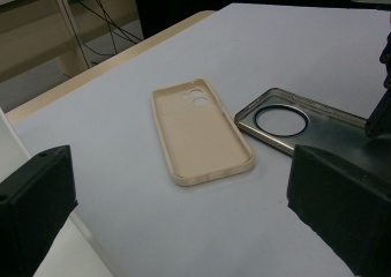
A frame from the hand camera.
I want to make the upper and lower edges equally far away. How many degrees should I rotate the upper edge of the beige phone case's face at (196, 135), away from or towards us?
Turn it towards us by 48°.
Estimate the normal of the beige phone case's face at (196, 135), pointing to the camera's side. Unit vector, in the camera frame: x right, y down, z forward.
x=-0.09, y=-0.74, z=-0.67
